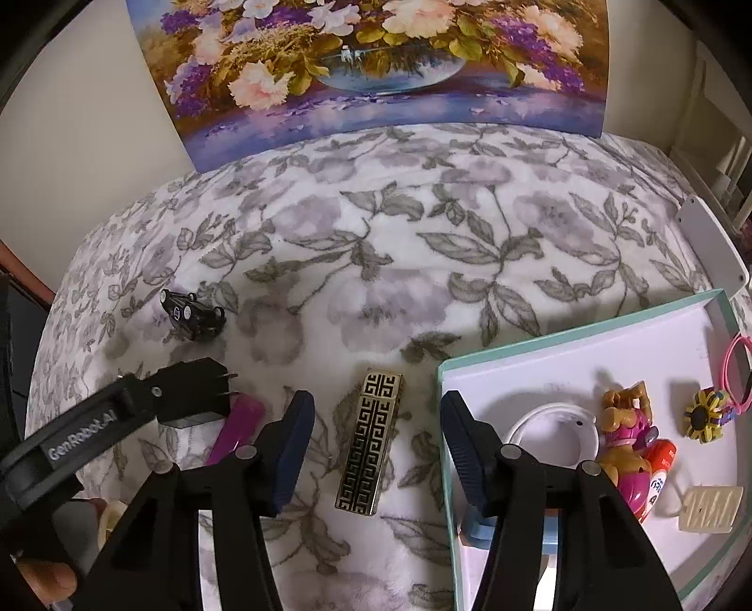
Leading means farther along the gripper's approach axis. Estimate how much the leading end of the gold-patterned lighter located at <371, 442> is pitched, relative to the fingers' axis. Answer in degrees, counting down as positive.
-52
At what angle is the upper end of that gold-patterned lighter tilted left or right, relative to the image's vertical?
12° right.
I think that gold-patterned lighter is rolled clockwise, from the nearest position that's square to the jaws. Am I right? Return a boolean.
True
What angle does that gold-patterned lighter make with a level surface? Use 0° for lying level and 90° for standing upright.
0°.
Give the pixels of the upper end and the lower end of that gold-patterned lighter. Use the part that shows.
<386, 370> and <355, 514>
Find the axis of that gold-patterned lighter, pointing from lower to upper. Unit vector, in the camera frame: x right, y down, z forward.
x=0.20, y=-0.88, z=0.43
